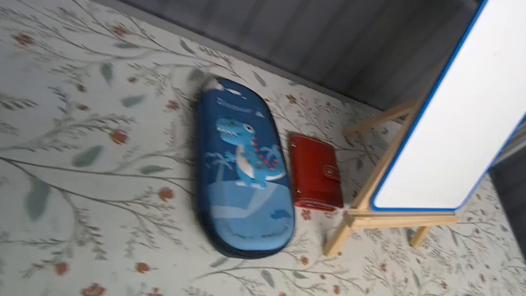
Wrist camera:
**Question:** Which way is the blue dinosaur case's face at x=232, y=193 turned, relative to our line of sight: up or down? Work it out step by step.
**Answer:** Normal (right, down, forward): x=0.35, y=-0.48, z=-0.80
Result: up

